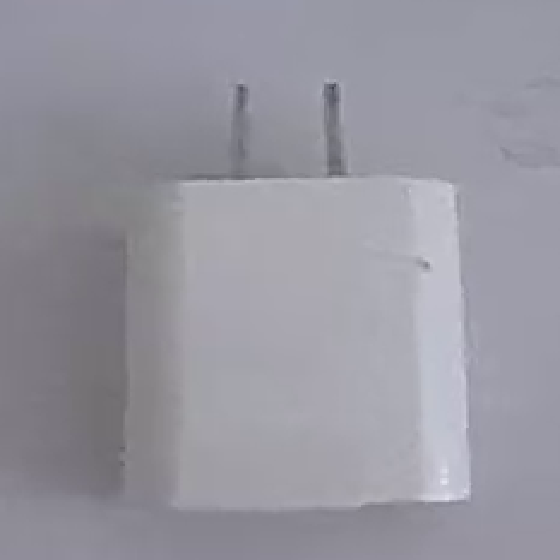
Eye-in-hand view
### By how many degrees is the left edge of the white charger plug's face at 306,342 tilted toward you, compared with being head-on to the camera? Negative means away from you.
6

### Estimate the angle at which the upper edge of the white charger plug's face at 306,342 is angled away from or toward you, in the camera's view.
Away by 6°

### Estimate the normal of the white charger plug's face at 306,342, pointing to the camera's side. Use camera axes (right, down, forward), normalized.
x=0.08, y=-0.15, z=-0.99

